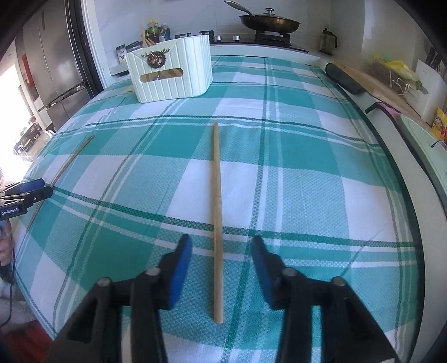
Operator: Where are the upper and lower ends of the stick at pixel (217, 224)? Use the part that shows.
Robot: (216, 123) and (219, 323)
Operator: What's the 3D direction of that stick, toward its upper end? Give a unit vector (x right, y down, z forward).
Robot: [-0.03, -0.78, 0.63]
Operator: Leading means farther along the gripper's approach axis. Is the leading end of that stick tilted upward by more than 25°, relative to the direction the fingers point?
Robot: yes
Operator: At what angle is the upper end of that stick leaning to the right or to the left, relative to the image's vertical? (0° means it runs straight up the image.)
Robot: 1° to the left
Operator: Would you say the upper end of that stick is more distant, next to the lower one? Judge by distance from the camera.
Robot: yes
